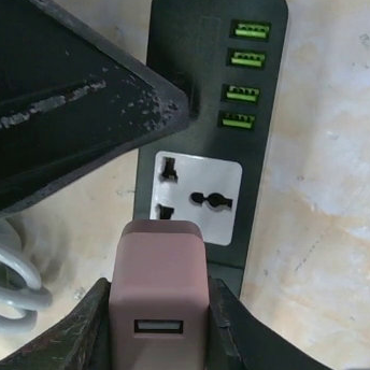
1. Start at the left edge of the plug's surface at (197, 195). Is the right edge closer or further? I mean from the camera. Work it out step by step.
Normal (right, down, forward): (-0.21, 0.24, -0.95)
Result: Closer.
